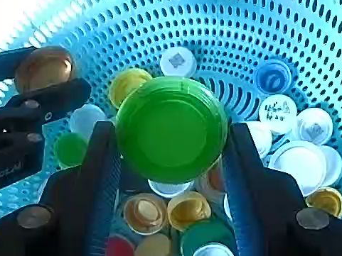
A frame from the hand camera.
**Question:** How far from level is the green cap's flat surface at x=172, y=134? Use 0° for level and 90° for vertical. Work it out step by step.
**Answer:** Normal (right, down, forward): [-0.05, 0.19, -0.98]
Up: [-0.27, -0.27, -0.92]
Result: 30 degrees

